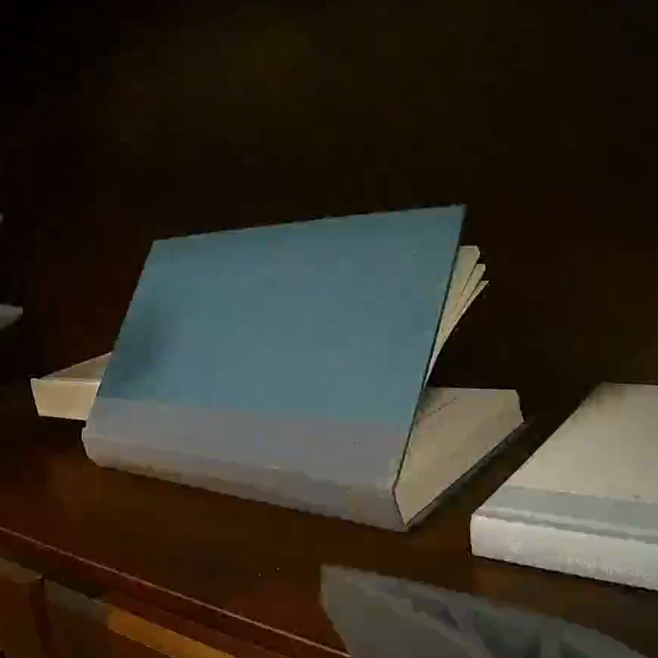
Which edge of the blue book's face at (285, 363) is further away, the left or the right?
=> left
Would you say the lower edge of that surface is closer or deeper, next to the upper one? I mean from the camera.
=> closer
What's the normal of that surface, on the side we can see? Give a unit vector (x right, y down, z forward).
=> x=-0.51, y=-0.41, z=-0.76
